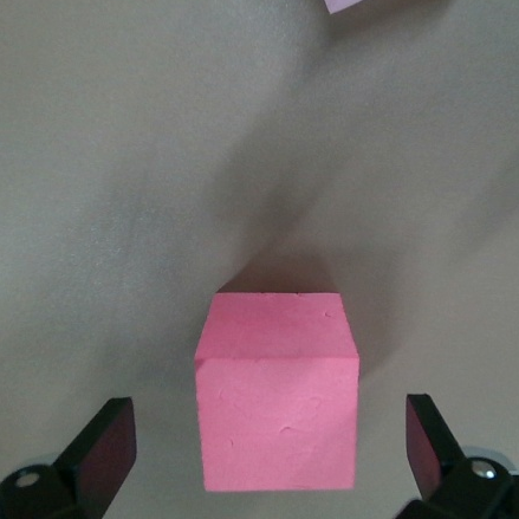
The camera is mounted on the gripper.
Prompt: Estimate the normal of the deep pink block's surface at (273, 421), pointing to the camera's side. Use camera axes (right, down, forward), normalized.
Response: [-0.06, 0.32, -0.94]

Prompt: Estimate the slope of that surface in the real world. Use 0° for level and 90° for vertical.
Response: 1°

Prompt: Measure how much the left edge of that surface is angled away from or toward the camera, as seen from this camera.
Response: away from the camera by 2°

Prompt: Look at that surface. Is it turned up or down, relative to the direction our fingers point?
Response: down

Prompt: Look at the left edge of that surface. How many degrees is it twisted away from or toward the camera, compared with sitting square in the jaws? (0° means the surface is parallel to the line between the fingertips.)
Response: toward the camera by 1°

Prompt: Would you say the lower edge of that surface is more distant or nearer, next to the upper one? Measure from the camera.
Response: more distant

